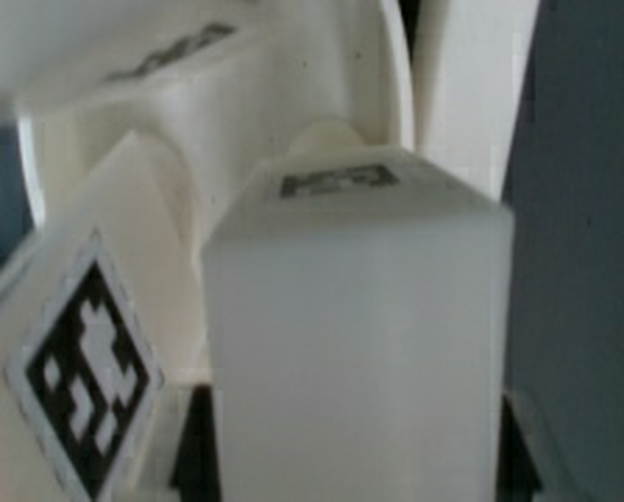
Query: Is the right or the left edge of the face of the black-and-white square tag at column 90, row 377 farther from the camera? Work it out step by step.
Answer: Normal (right, down, forward): x=0.81, y=-0.30, z=-0.50
Result: The right edge.
